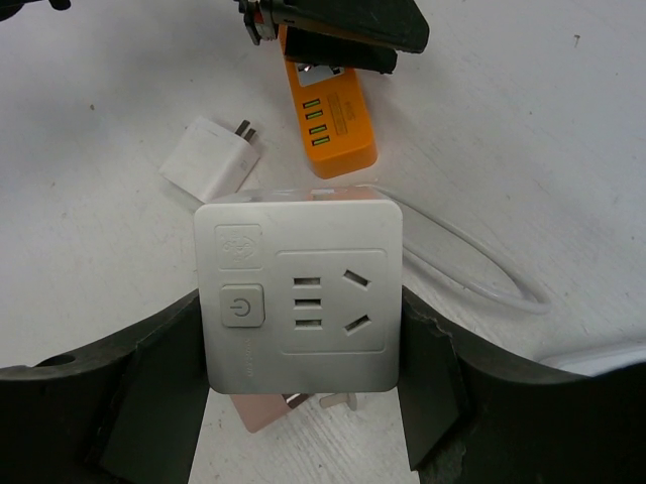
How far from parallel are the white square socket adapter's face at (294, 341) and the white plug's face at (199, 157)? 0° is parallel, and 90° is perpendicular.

26°

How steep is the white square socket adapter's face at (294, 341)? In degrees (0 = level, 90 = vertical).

26°

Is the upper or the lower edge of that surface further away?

lower

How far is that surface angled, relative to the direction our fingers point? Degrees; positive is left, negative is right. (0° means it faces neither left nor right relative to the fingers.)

-1

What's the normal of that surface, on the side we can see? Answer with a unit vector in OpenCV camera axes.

(0.01, 0.15, -0.99)

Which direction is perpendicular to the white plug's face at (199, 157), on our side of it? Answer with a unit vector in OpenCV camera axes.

(-0.19, -0.25, -0.95)

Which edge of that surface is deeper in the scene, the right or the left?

left

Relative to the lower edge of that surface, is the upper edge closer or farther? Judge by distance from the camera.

farther

